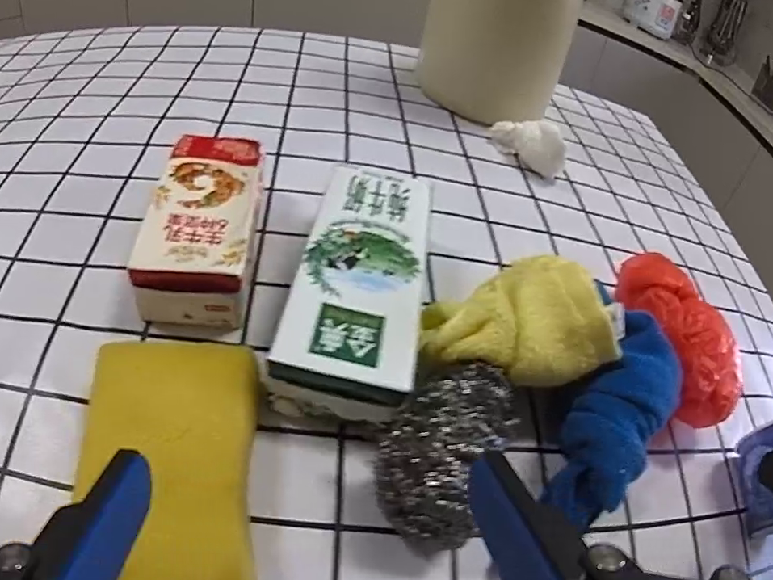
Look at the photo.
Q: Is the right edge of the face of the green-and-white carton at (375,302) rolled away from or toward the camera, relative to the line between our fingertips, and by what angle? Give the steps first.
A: Normal (right, down, forward): (0.20, -0.64, -0.74)
Line between the fingertips: (0.98, 0.01, 0.18)
Result: 3 deg away from the camera.
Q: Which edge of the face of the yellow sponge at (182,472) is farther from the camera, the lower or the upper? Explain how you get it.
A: Normal (right, down, forward): (0.22, -0.65, -0.73)
Result: The upper edge.
